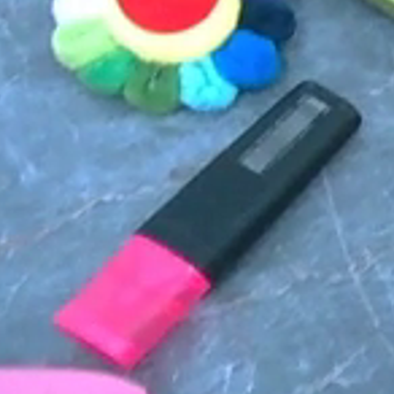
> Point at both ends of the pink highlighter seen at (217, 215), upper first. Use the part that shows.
(337, 93) and (86, 348)
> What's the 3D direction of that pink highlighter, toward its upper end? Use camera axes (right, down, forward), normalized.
[0.64, -0.71, 0.30]
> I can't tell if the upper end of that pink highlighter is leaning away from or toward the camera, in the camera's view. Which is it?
away
